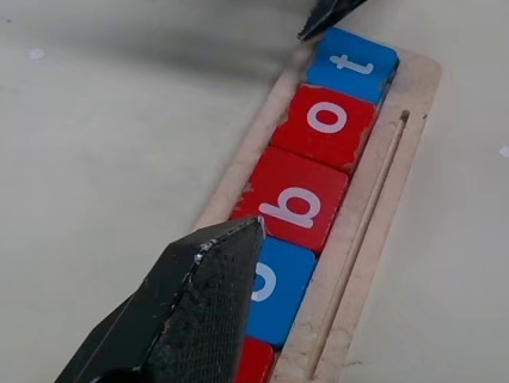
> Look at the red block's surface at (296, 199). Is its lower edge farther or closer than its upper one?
Closer
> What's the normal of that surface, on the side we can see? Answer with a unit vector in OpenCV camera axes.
(-0.09, -0.46, -0.89)
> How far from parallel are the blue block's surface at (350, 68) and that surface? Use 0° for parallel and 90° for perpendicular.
1 deg
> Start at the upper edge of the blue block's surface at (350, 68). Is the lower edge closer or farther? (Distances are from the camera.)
Closer
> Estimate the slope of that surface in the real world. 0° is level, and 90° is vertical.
2 deg
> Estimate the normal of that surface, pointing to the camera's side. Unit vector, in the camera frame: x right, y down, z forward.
(-0.09, -0.45, -0.89)
